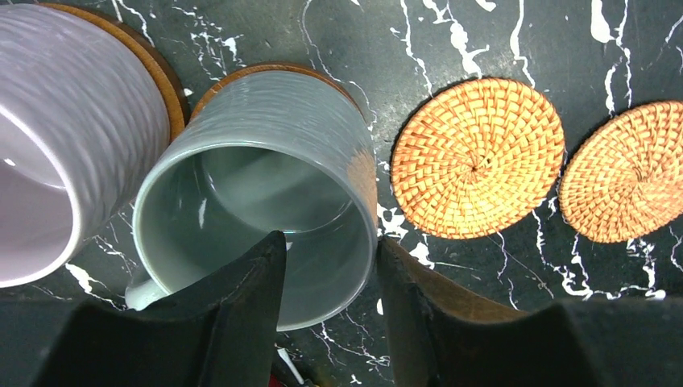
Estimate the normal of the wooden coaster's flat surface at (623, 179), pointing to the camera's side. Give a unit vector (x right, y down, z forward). [0.03, 0.47, -0.88]
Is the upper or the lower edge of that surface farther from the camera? Lower
